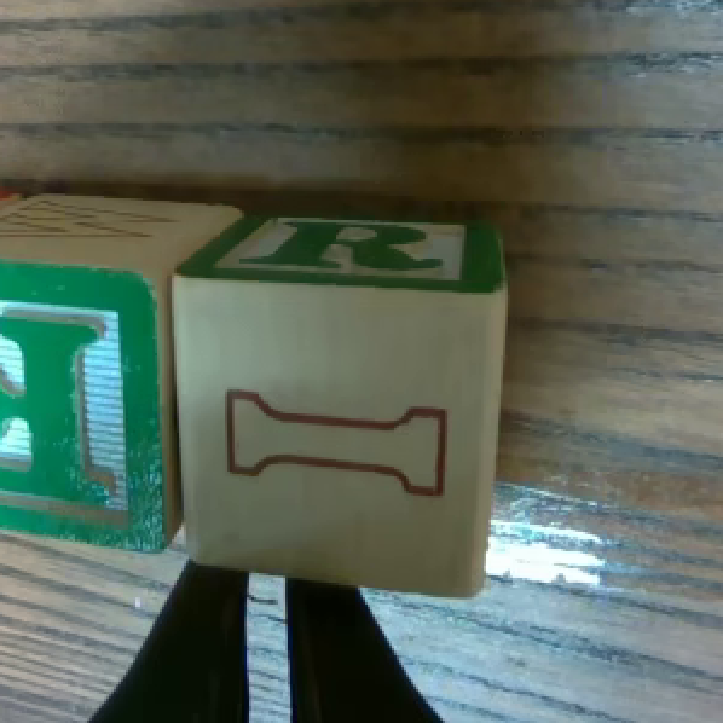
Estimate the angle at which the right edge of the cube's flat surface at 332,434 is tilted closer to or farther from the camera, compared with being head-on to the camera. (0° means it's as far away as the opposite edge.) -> closer by 8°
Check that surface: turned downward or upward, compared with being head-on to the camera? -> down
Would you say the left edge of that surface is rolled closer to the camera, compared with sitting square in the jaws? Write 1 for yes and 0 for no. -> 0
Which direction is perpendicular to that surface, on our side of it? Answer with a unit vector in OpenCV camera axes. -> [-0.08, 0.37, -0.93]
